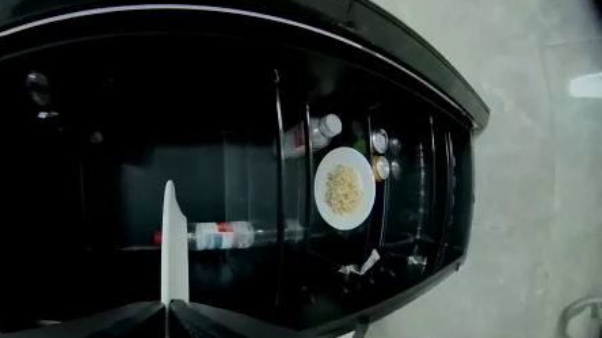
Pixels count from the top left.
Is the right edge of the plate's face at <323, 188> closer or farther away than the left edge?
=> Closer
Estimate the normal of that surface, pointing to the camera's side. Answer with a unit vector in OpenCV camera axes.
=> x=-0.76, y=-0.02, z=-0.65
